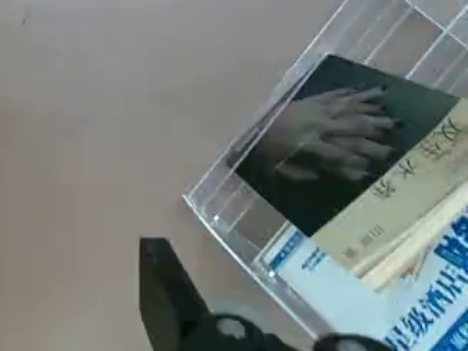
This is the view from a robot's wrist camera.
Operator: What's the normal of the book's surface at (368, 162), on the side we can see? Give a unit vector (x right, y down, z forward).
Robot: x=-0.58, y=-0.56, z=-0.60
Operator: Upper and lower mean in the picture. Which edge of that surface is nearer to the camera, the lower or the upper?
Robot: Lower.
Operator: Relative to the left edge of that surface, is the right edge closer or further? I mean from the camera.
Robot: Closer.
